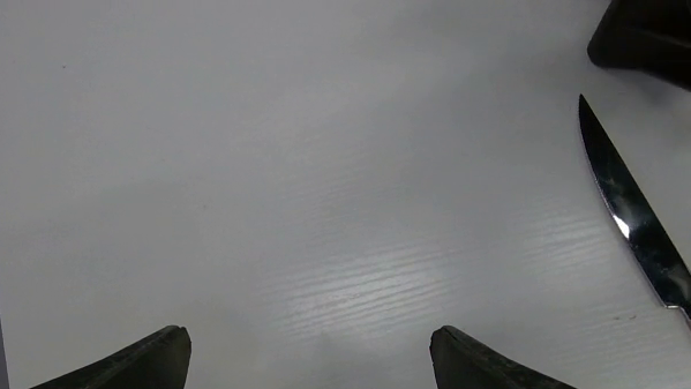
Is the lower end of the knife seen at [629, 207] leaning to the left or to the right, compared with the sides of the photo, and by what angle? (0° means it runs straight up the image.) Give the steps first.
Ends: lower [685, 321]; upper [575, 98]
Result: 26 degrees to the right

